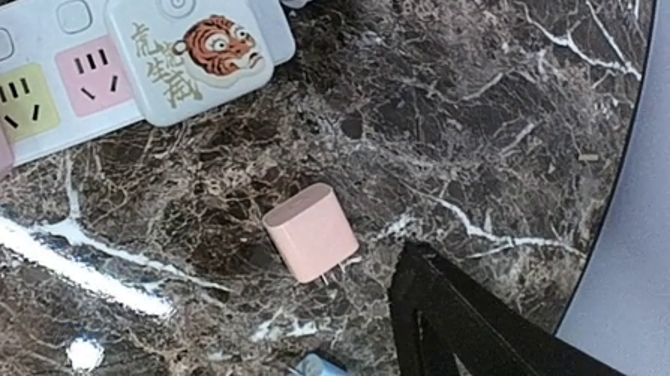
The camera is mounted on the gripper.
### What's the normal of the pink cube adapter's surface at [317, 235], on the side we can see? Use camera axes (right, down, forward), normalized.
x=0.43, y=0.20, z=-0.88

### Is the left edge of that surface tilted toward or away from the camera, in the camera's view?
Toward the camera.

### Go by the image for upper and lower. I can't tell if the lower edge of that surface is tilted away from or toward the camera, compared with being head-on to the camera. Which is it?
Away from the camera.

